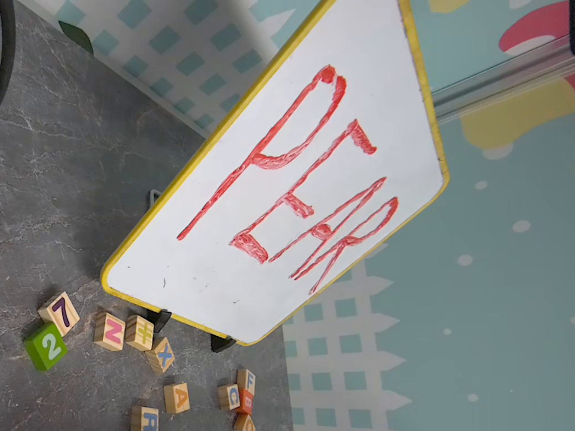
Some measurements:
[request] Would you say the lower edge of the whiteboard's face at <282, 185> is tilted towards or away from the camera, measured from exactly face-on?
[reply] away
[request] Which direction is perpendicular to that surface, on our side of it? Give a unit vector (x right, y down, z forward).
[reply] (0.63, 0.59, -0.50)
